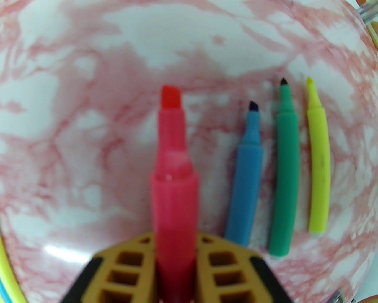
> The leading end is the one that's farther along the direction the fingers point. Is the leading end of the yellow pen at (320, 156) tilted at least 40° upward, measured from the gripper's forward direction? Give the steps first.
Ends: upper (308, 77); lower (316, 235)
Axis, lower to upper (right, down, forward): [-0.06, -1.00, 0.04]
Fingers: [-0.05, -0.49, 0.87]
Result: Yes.
